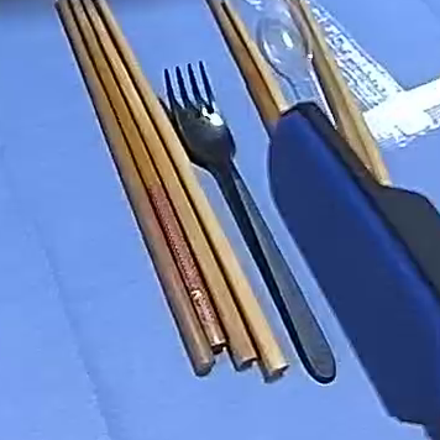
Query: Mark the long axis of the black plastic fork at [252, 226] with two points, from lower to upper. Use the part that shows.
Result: [329, 381] and [169, 70]
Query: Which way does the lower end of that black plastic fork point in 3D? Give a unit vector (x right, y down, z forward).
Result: (0.41, 0.80, -0.45)
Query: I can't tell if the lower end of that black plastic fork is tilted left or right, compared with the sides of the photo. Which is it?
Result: right
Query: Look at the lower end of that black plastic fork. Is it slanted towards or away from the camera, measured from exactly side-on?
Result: towards
